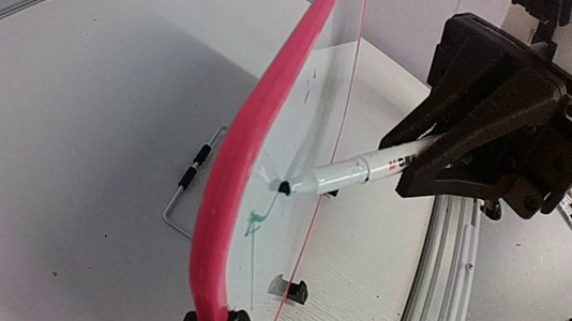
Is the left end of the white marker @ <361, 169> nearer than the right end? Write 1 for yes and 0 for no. 1
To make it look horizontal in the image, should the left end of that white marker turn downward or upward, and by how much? Turn it up by 18°
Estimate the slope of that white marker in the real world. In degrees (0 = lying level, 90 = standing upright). 9°
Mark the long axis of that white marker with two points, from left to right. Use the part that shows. <279, 194> and <441, 142>
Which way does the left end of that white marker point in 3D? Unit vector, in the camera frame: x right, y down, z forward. x=-0.87, y=0.21, z=-0.45
